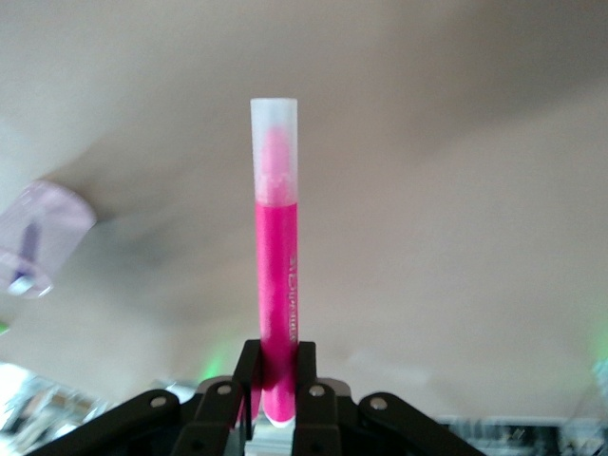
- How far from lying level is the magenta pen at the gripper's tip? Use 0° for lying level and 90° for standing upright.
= 28°
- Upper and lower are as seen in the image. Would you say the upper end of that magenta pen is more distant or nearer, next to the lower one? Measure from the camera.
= Nearer
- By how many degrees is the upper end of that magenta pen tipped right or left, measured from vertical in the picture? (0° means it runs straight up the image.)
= Left by 1°
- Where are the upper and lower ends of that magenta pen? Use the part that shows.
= x=275, y=99 and x=281, y=426
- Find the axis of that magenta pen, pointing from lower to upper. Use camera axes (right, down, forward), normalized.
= x=0.01, y=-0.94, z=-0.35
